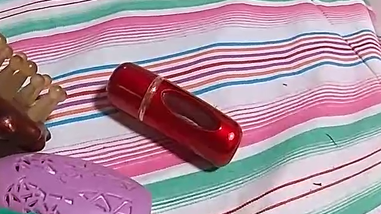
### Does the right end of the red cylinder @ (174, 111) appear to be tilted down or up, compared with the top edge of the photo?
down

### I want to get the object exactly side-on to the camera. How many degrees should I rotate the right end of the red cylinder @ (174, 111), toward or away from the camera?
turn it 6 degrees away from the camera

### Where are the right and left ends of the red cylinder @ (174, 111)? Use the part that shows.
(235, 151) and (110, 76)

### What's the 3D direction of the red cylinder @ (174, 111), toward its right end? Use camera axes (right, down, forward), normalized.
x=0.87, y=0.49, z=-0.07

